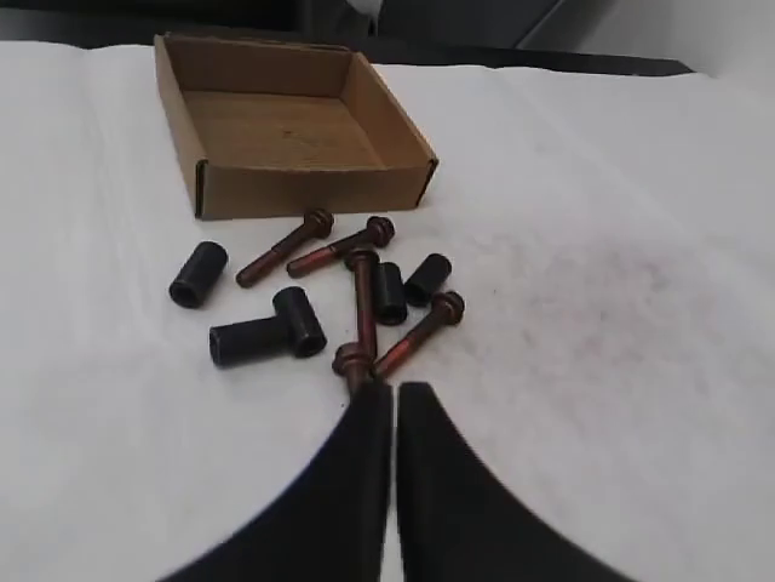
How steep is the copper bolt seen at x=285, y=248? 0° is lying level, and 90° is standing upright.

5°

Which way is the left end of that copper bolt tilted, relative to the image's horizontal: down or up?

Down

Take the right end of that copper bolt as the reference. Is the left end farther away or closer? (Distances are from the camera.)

Closer

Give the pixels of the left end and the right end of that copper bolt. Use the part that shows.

x=239, y=284 and x=330, y=213

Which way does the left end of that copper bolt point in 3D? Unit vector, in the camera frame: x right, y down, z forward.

x=-0.54, y=0.55, z=-0.64

